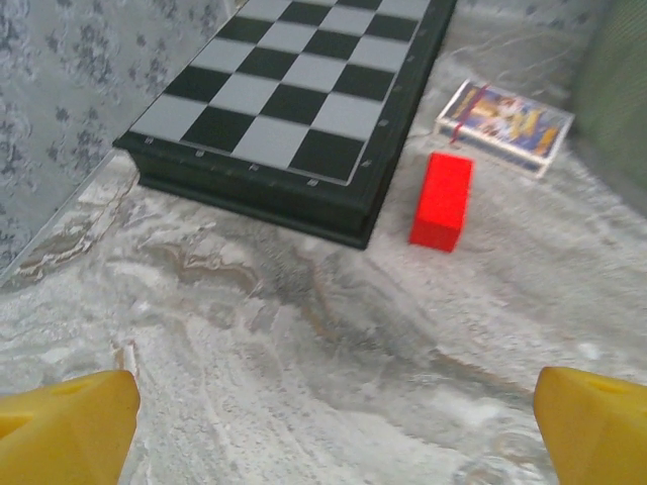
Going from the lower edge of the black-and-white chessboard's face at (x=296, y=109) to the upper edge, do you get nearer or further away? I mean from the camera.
further away

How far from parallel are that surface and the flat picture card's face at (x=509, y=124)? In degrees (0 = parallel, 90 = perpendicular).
2°

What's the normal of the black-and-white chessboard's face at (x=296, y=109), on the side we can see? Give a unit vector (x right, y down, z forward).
x=-0.04, y=-0.54, z=-0.84

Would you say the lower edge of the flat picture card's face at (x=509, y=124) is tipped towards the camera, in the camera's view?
yes

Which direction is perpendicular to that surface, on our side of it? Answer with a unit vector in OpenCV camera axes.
x=-0.05, y=-0.52, z=-0.86

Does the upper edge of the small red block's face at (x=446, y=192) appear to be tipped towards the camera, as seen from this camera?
no

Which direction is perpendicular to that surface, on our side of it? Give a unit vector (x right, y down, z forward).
x=-0.04, y=-0.52, z=-0.85

